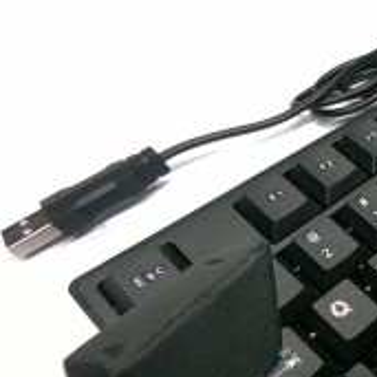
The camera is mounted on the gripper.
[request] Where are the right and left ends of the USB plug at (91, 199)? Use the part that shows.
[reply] (160, 155) and (9, 249)
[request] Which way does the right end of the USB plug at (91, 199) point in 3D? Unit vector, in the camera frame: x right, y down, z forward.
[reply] [0.78, -0.61, 0.11]
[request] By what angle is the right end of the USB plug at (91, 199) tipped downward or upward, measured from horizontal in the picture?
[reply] 32 degrees upward
